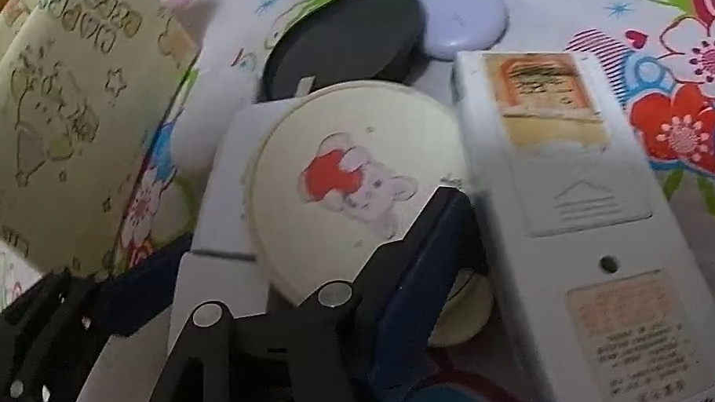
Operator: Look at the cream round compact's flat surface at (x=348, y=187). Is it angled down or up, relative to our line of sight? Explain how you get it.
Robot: Normal (right, down, forward): [-0.22, -0.35, -0.91]
Result: Up.
